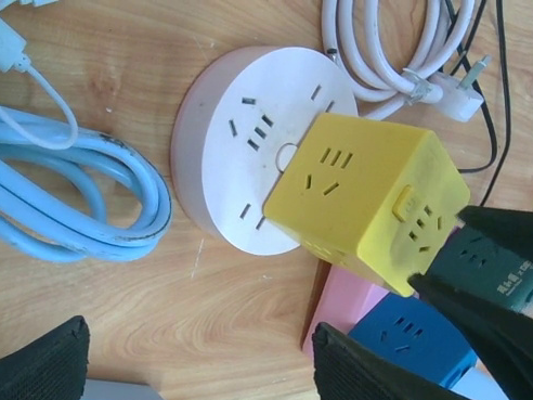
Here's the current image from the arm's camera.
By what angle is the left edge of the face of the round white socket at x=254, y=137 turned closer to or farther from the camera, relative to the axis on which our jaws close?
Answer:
33° closer.
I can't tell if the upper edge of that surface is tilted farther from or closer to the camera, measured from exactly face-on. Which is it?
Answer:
Closer.
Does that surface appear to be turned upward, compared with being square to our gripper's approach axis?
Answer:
Yes.
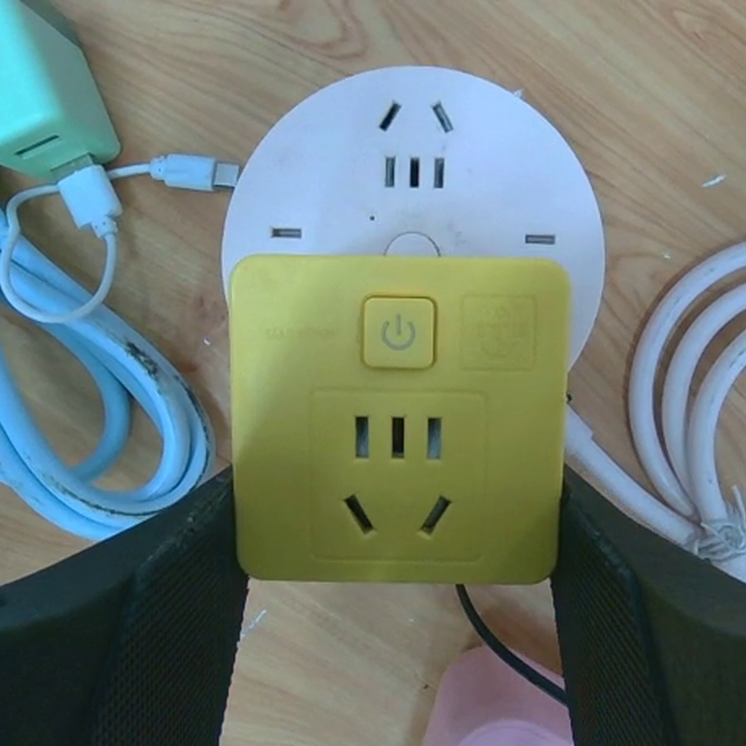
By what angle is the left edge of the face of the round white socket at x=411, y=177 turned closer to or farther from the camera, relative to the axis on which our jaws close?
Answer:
0°.
